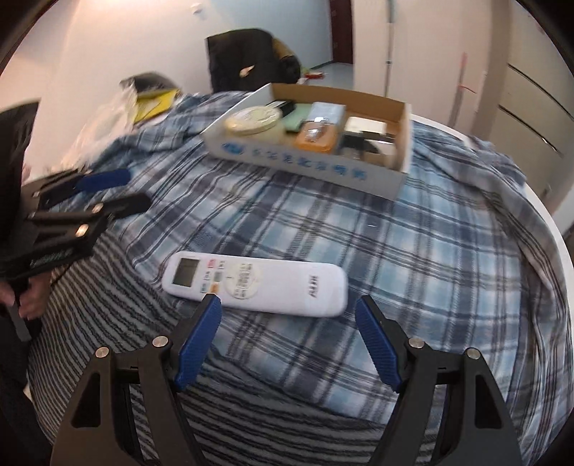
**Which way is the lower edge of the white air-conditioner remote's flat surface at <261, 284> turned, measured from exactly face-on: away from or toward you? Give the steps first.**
Normal (right, down, forward): (-0.09, -0.58, -0.81)
Result: Toward me.

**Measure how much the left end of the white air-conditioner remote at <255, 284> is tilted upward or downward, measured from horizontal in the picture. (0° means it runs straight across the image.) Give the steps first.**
Ends: left <163, 266>; right <348, 296>
Result: 9° upward.

